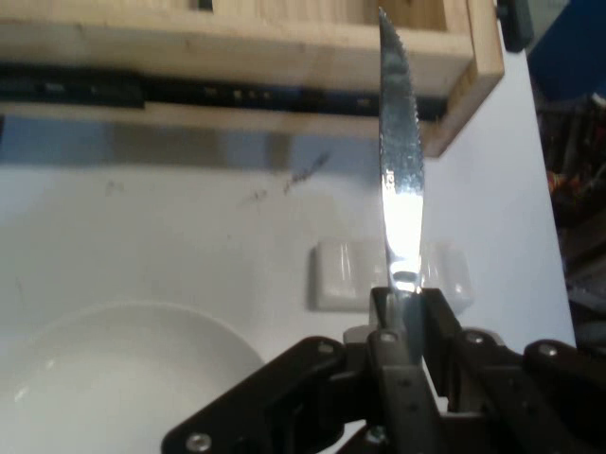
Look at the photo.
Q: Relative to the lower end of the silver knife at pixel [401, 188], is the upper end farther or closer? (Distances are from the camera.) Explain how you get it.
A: Ends: upper [393, 7]; lower [410, 361]
Axis, lower to upper (right, down, forward): (0.01, -0.94, 0.34)
Result: Farther.
